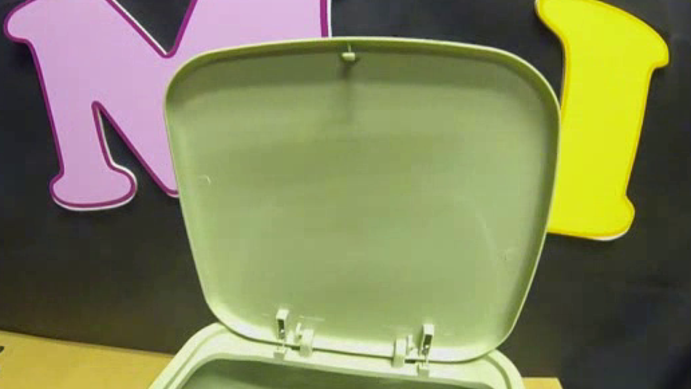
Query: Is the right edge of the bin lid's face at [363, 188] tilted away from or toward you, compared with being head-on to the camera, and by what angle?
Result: 6 degrees toward me.
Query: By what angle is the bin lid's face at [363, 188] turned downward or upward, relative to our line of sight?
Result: 18 degrees downward.
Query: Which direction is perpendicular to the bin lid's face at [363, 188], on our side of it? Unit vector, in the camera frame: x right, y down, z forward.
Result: [-0.13, 0.32, -0.94]
